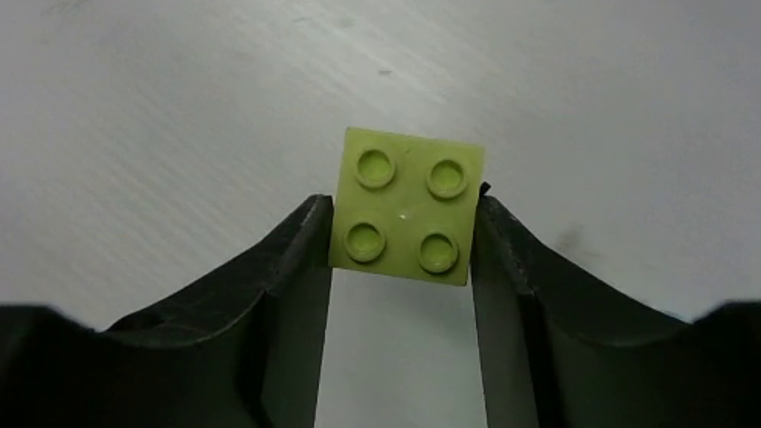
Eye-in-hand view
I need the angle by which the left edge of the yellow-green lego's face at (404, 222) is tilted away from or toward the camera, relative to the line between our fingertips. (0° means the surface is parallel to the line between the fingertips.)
away from the camera by 1°
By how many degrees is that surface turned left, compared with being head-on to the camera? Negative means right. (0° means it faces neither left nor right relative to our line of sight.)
2
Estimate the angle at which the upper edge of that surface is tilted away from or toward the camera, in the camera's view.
toward the camera by 8°
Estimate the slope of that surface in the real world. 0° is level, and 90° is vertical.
6°
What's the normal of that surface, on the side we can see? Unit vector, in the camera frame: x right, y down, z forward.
[-0.07, 0.12, -0.99]
